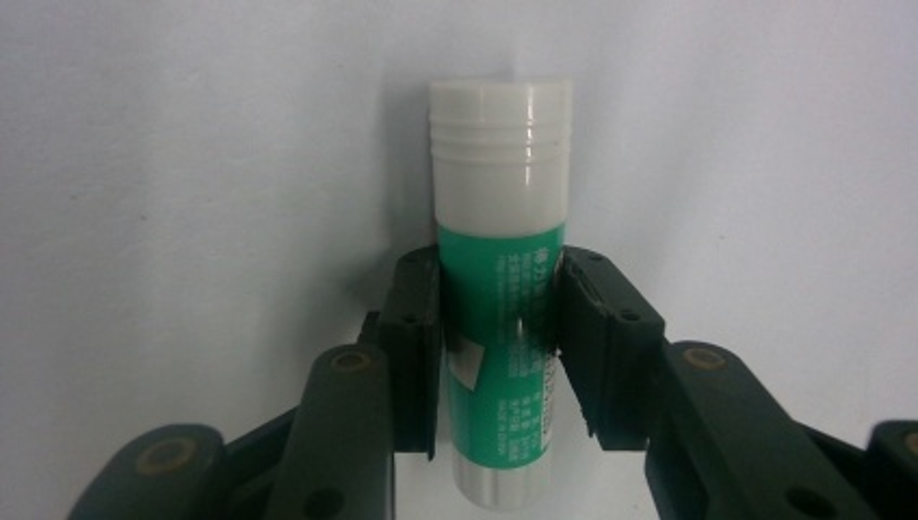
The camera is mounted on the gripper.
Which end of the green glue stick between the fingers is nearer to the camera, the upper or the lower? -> the upper end
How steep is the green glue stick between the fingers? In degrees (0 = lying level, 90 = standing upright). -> 5°
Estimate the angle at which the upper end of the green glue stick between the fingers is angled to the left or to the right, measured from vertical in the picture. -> to the right by 1°
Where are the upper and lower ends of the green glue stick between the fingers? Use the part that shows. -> 503,80 and 494,509
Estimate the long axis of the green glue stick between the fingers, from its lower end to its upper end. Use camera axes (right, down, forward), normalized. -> [-0.01, -0.95, -0.32]
